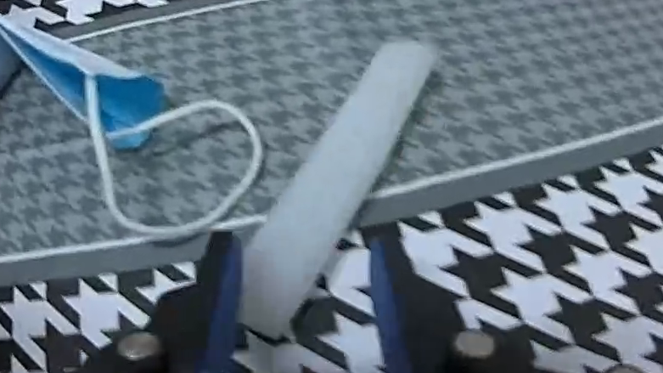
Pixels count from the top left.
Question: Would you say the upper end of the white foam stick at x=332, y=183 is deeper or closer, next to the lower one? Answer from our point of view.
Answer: deeper

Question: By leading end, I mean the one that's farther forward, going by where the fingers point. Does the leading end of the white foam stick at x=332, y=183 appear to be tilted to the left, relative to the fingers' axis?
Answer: no

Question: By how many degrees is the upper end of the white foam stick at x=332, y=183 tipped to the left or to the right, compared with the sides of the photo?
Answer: 30° right

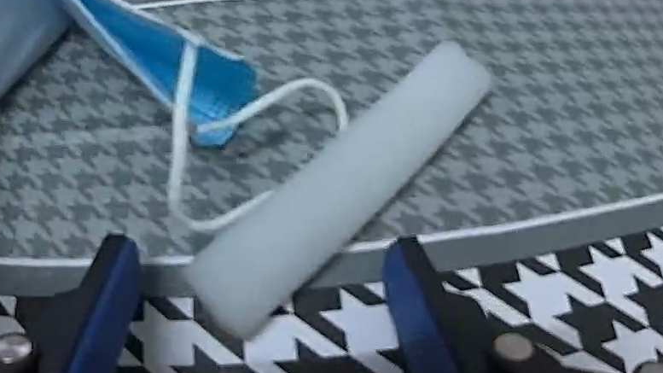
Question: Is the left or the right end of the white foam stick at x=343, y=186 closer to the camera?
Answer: left

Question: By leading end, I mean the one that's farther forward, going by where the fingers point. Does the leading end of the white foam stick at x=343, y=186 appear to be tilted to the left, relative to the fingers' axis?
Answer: no

